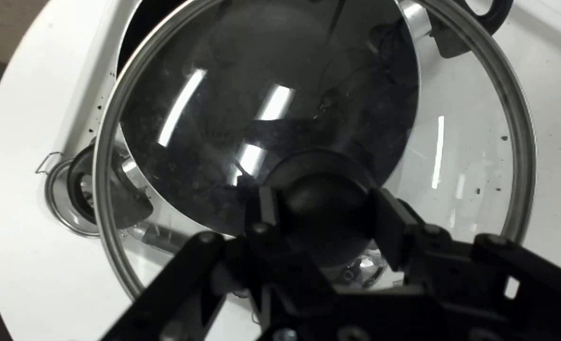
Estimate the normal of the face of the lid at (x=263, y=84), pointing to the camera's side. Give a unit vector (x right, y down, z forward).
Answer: x=0.03, y=0.13, z=-0.99
